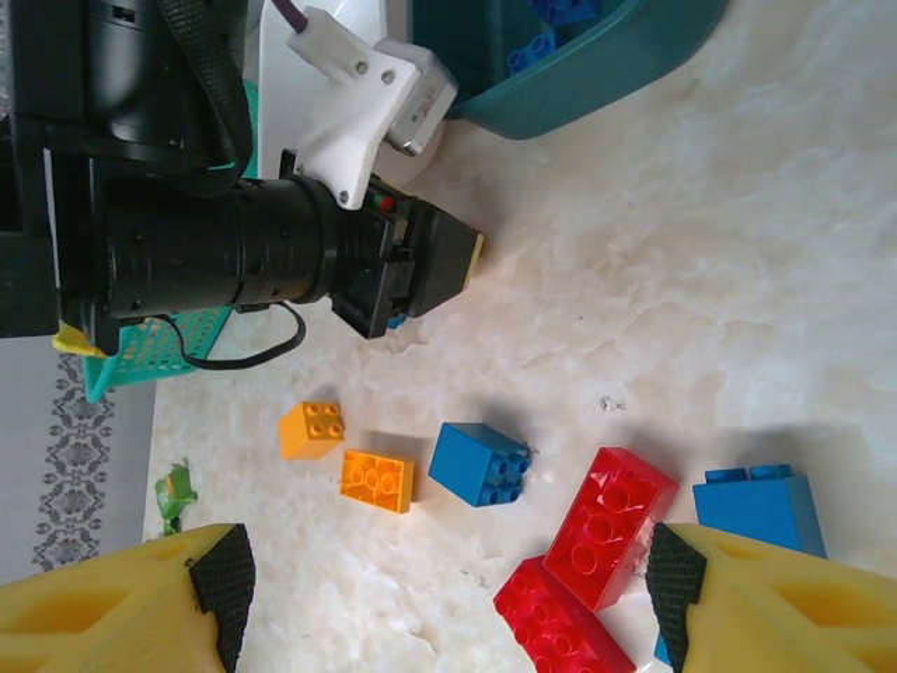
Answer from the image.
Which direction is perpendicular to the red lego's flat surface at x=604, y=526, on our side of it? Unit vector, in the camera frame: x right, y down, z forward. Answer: [-0.71, -0.13, -0.69]
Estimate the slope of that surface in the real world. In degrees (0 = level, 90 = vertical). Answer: 1 deg
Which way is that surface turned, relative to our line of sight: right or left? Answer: left
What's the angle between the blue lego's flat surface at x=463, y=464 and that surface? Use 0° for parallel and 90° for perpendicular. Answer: 0 deg
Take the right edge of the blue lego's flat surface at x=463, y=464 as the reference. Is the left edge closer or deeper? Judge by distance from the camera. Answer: deeper
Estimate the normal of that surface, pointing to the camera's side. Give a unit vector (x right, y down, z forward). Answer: [-0.71, -0.13, -0.69]
